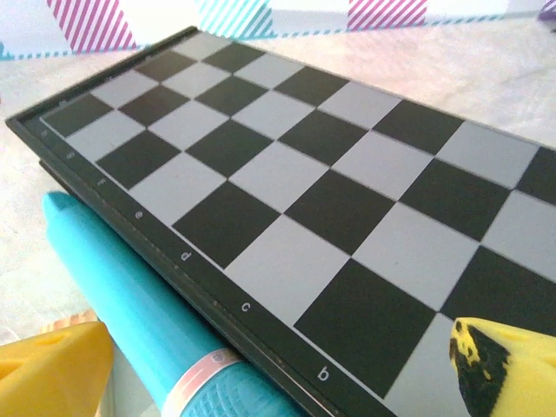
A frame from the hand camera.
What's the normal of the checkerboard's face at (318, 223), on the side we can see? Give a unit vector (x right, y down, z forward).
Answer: (-0.09, -0.63, -0.77)
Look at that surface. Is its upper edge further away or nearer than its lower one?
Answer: further away
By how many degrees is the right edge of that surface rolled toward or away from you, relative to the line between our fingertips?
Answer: toward by 4 deg
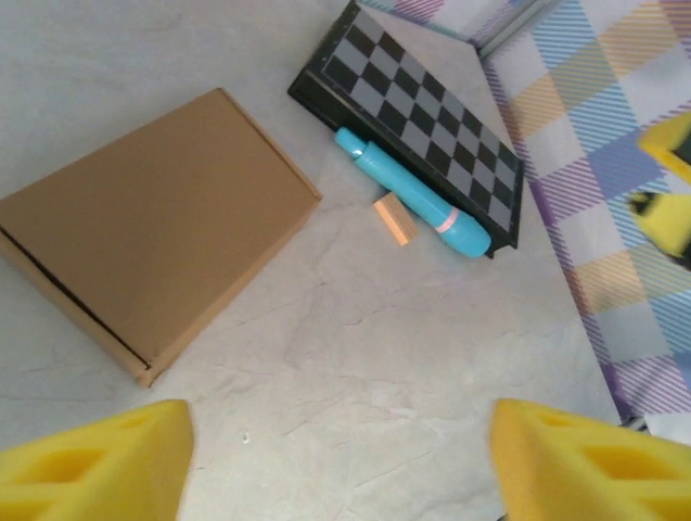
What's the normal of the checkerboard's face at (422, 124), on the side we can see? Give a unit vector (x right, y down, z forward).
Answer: (0.56, -0.33, -0.76)
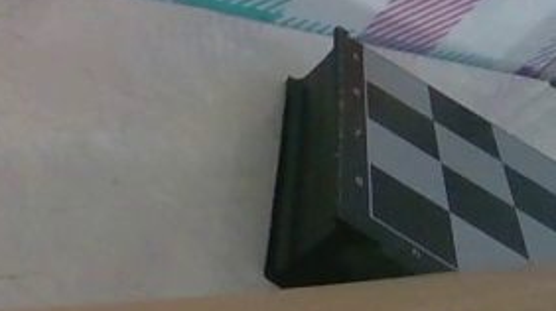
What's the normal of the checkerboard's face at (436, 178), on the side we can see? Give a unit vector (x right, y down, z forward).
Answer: (0.61, -0.65, -0.46)
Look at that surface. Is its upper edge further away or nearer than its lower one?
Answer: further away
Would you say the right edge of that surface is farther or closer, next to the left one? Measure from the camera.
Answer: farther
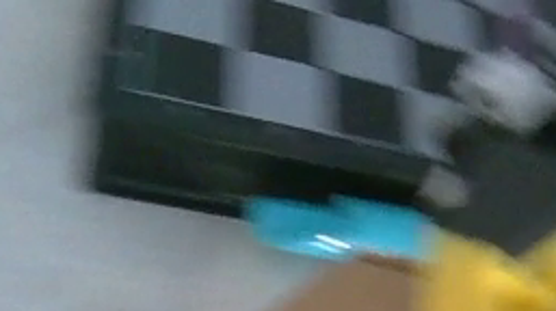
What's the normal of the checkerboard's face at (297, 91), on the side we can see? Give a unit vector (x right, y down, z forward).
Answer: (0.20, -0.73, -0.66)
